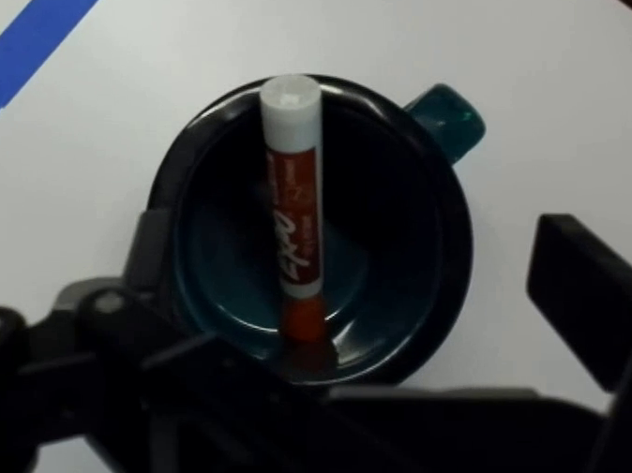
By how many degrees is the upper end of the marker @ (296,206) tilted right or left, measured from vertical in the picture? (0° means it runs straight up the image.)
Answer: left by 3°
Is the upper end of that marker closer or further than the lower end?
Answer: closer
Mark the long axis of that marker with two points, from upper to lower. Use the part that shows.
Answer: (289,75) and (304,342)
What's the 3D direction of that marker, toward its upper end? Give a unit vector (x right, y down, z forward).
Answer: (-0.02, -0.71, -0.70)
